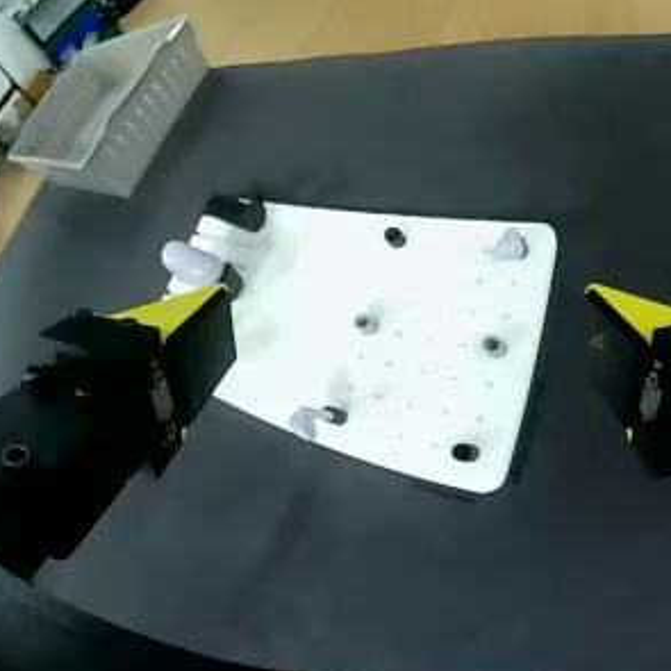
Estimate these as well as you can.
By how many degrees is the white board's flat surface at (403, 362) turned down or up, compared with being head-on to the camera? Up by 15°.
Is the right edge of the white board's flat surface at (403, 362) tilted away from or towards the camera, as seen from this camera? Towards the camera.
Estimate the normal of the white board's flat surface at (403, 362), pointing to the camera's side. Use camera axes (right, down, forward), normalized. x=-0.49, y=-0.30, z=-0.82
